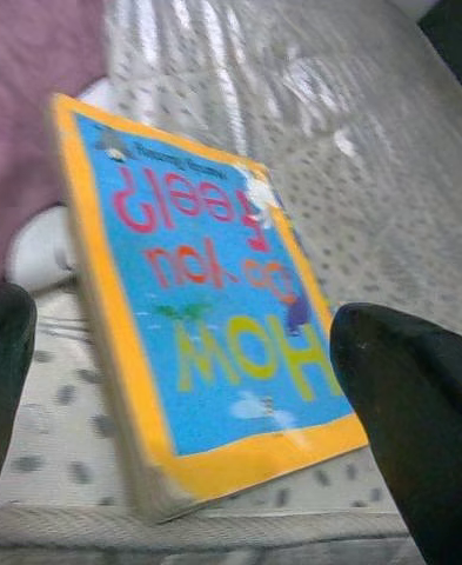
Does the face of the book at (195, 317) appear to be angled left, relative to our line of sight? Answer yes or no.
No.
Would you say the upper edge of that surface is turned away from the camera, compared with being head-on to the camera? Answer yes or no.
Yes.
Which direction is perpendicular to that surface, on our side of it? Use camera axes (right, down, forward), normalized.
(0.69, -0.50, -0.52)
